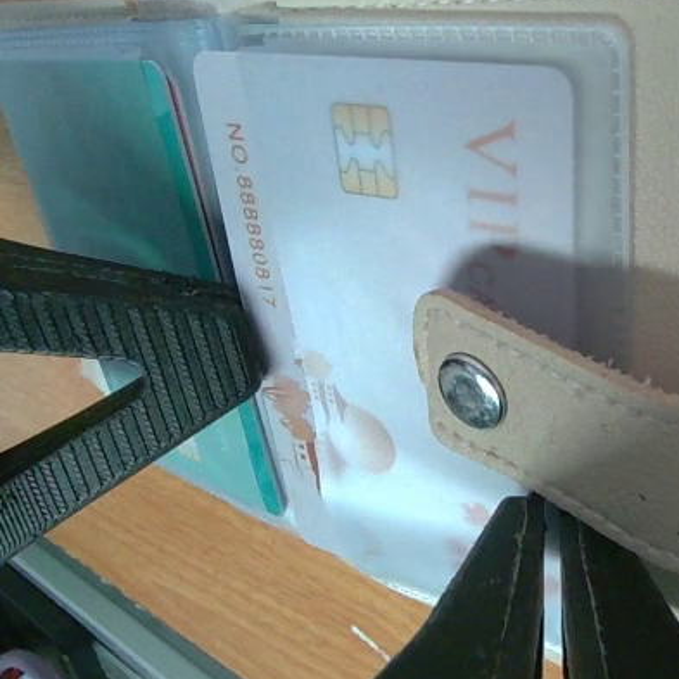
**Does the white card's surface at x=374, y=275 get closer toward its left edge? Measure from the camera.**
no

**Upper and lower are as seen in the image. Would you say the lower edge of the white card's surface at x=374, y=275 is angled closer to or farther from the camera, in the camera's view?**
farther

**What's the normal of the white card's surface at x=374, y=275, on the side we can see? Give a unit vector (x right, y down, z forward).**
x=-0.69, y=0.42, z=-0.59

